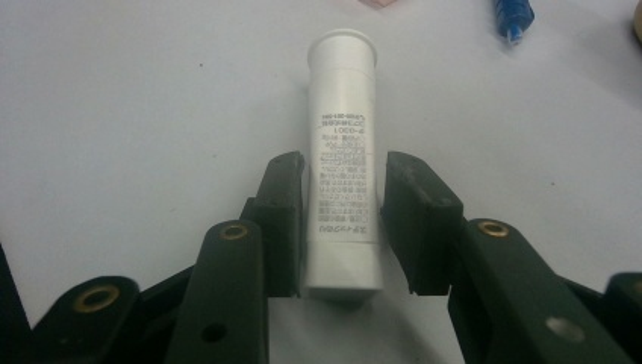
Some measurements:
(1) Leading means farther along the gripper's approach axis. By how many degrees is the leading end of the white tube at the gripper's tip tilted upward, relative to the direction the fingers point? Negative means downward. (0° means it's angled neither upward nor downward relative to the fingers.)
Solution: 51
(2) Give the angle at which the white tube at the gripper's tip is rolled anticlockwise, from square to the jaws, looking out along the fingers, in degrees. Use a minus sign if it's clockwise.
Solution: 0
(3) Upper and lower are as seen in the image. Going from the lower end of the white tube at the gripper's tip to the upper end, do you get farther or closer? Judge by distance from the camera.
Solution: farther
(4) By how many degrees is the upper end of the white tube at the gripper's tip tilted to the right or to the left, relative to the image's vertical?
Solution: 1° to the left
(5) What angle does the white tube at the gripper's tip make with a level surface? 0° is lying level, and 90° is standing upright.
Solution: 8°
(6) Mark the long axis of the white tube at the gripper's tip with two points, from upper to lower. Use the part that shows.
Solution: x=339, y=29 and x=345, y=299
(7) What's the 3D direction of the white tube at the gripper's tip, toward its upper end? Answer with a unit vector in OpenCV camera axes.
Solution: (0.01, -0.93, 0.37)
